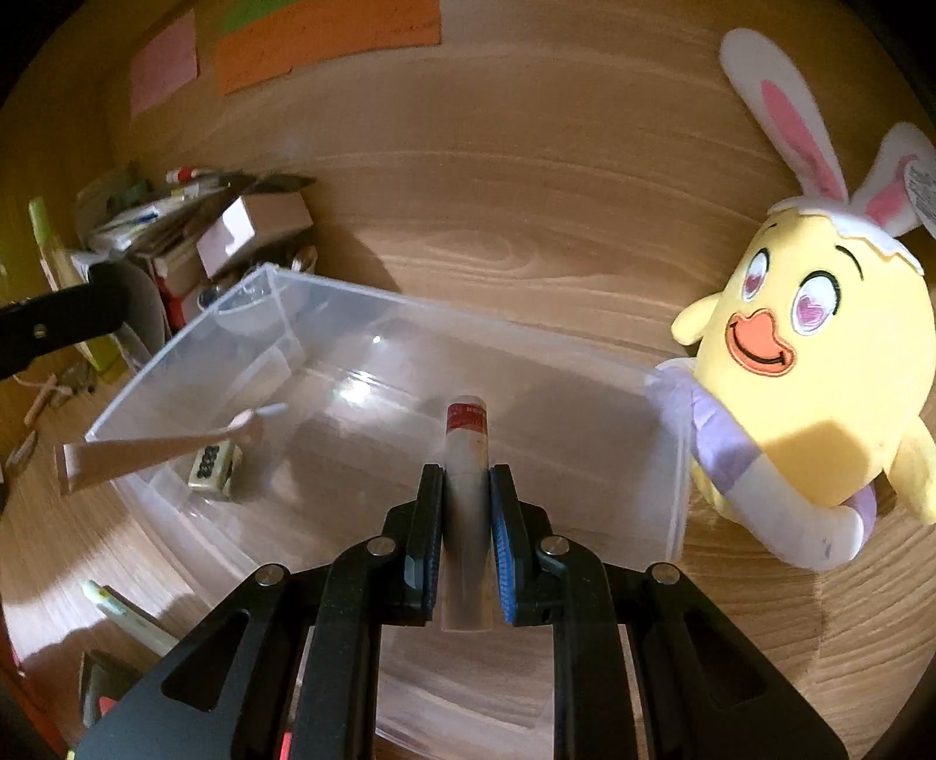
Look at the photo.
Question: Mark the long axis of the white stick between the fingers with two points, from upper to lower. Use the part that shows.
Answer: [466, 396] and [466, 631]

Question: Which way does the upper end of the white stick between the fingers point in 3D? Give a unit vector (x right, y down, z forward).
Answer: [-0.01, -0.79, 0.61]

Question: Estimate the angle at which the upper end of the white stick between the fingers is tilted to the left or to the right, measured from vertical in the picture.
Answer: 0 degrees

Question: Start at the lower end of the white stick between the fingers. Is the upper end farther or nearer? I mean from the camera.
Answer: farther

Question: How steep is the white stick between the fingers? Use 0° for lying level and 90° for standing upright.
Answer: 5 degrees

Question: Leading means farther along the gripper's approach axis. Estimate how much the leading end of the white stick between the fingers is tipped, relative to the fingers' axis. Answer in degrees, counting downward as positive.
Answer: -39

